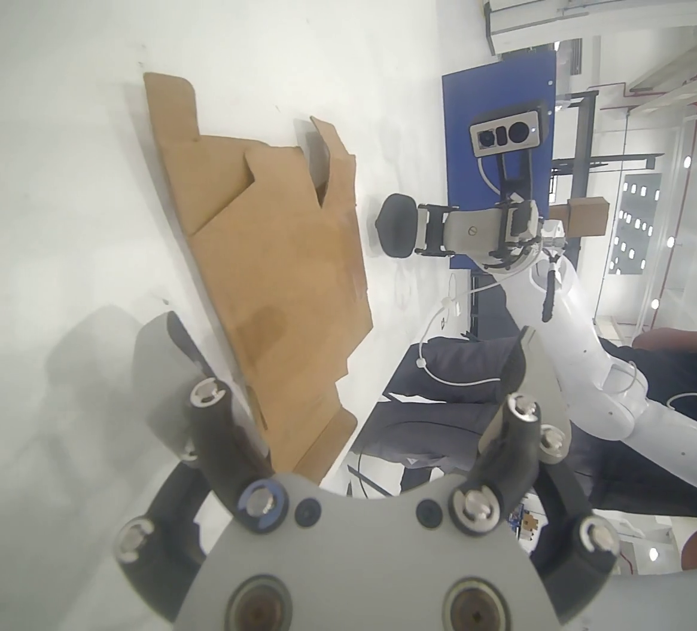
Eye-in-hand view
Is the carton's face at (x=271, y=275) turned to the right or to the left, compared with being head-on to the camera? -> to the right
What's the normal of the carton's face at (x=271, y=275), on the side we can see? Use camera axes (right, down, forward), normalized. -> x=0.82, y=0.10, z=-0.56
